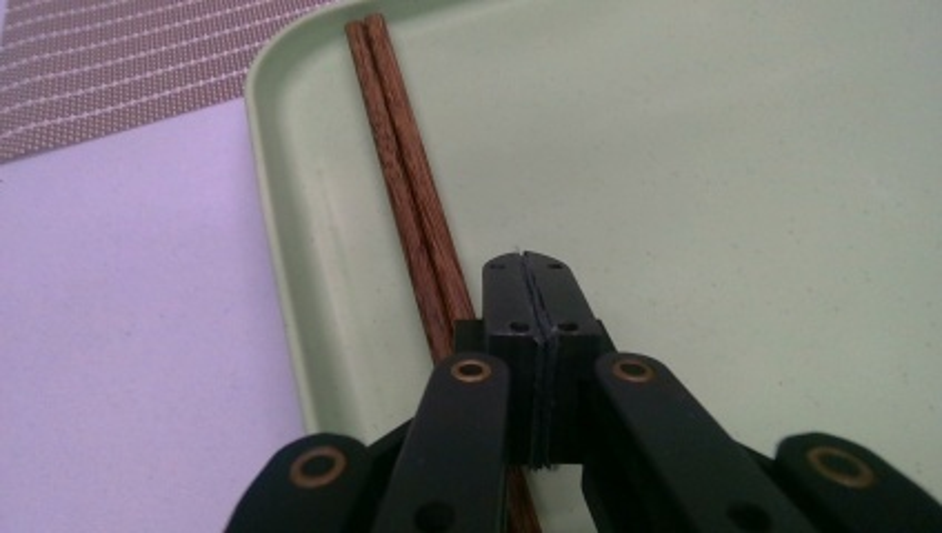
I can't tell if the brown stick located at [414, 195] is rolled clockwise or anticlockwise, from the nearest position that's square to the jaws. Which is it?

anticlockwise

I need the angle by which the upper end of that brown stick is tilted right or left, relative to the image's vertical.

left by 16°

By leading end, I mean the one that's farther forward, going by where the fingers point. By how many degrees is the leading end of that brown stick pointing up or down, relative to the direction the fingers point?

up by 45°

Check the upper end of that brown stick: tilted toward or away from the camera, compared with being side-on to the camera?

away

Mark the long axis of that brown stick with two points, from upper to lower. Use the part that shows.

[363, 18] and [459, 354]

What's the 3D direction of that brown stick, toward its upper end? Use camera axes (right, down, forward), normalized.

x=-0.28, y=-0.86, z=0.44

